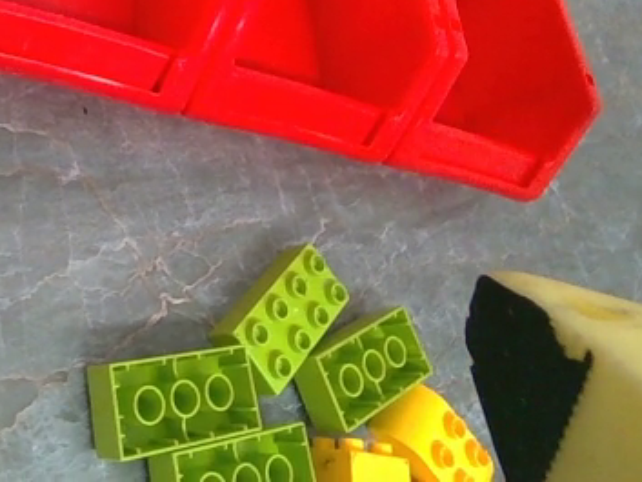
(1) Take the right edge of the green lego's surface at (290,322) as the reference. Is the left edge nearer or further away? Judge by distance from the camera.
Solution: Nearer.
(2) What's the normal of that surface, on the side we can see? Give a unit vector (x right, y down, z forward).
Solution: x=0.66, y=-0.24, z=-0.71
